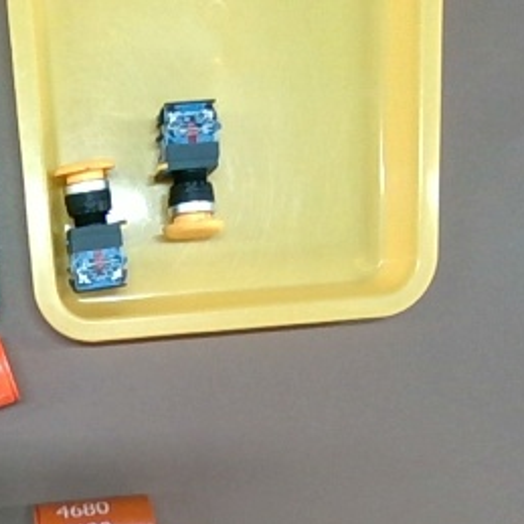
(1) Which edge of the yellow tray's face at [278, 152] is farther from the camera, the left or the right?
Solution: right
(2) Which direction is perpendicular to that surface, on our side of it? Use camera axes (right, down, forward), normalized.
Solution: [0.31, -0.05, -0.95]
